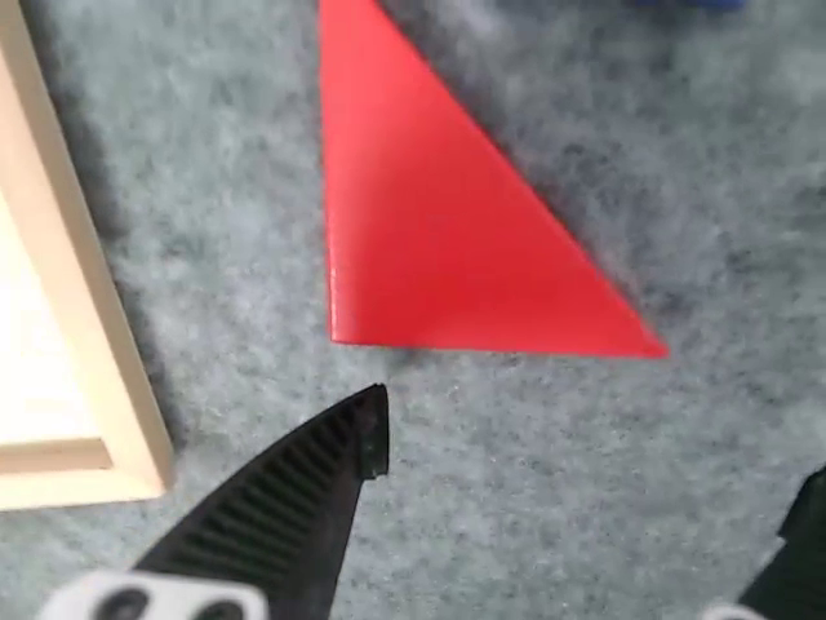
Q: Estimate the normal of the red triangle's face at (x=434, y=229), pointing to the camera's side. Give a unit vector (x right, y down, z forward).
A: (-0.01, 0.41, -0.91)
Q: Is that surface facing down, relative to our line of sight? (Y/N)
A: Y
